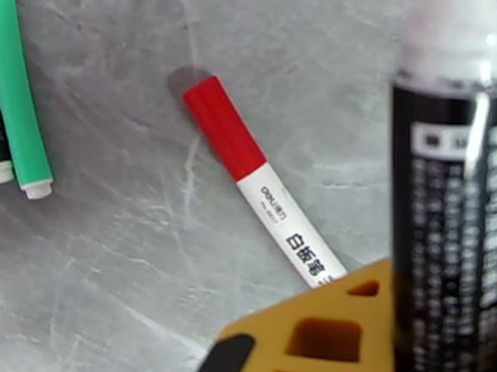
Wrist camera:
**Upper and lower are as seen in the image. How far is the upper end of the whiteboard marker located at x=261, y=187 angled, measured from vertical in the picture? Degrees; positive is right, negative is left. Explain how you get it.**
Ends: upper x=197, y=84; lower x=332, y=283
Result: -34

